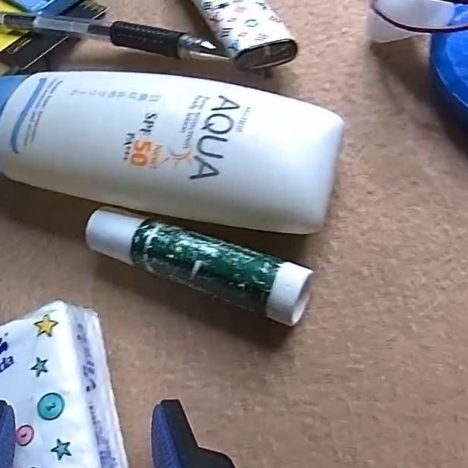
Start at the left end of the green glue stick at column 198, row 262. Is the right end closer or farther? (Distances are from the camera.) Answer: Closer
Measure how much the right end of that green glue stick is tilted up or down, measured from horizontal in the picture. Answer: Down by 19°
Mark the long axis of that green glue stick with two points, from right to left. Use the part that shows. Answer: column 308, row 302 and column 86, row 225
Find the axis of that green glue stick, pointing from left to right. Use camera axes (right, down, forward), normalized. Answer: x=0.89, y=0.27, z=-0.36
